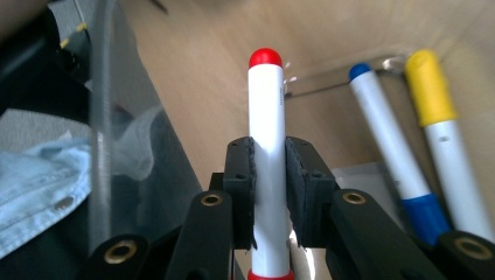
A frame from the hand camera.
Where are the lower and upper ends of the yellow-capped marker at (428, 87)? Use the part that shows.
(438, 122) and (417, 51)

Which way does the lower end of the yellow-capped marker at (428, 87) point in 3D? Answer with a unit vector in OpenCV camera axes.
(0.14, 0.97, -0.19)

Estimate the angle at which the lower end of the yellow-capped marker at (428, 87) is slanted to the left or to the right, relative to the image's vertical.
17° right.

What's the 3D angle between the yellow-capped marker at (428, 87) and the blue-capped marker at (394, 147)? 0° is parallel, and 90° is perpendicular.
9°.

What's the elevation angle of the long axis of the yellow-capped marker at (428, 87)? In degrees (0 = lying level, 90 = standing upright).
1°.

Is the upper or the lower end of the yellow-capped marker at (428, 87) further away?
Upper.

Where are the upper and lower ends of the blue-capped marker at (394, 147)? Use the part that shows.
(356, 64) and (437, 243)

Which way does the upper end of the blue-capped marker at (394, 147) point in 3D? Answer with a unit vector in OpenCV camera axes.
(-0.28, -0.92, 0.26)

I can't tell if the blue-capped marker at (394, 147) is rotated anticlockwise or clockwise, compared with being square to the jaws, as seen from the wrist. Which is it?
Anticlockwise.

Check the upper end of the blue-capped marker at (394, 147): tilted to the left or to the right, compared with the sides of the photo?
Left.

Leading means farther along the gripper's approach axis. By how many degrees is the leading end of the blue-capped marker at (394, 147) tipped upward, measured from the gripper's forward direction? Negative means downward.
56

